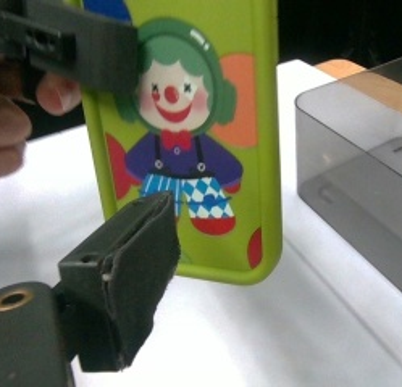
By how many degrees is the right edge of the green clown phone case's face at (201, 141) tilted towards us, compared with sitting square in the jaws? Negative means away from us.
19
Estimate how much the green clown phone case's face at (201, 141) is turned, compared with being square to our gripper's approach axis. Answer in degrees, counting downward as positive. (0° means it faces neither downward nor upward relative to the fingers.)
1
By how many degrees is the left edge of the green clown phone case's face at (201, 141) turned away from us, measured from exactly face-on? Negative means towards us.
31
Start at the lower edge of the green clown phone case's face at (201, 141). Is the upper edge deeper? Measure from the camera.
no
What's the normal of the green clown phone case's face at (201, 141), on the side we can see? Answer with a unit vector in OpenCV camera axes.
[-0.50, 0.31, -0.81]
